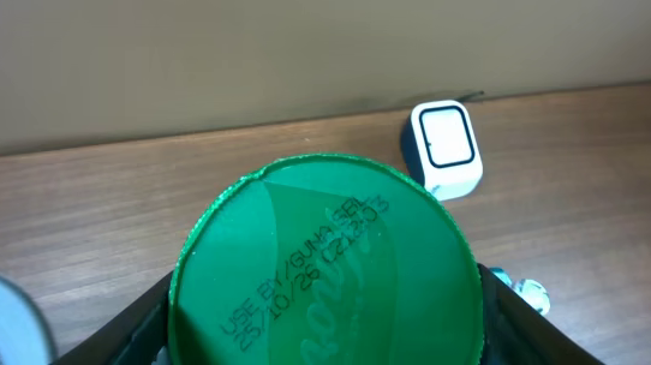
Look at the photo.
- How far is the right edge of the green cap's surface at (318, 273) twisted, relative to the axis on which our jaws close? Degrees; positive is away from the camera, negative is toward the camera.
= 2
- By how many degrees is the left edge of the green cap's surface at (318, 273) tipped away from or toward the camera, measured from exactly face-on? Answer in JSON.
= {"direction": "toward", "degrees": 1}
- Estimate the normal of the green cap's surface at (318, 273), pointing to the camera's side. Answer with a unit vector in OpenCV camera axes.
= (0.03, -0.02, -1.00)
